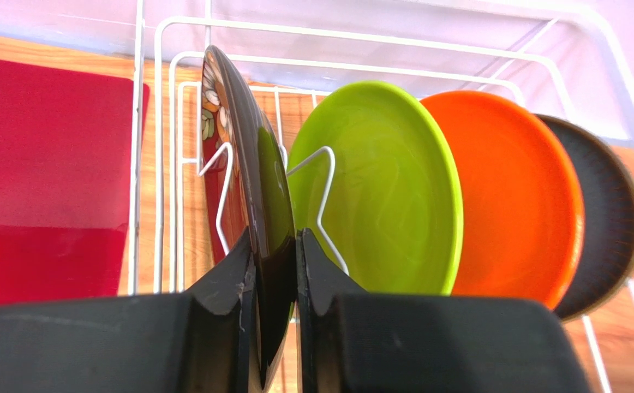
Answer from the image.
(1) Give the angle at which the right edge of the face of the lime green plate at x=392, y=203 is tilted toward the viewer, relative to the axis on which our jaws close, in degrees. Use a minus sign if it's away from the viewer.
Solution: 59
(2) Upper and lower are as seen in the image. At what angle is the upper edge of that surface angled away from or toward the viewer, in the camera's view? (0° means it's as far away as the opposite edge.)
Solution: Away from the viewer by 6°.
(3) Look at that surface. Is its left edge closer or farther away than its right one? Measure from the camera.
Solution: Farther away.
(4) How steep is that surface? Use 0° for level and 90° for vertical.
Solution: 74°.
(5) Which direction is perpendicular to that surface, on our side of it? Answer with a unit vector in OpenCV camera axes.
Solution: [-0.81, -0.09, -0.58]
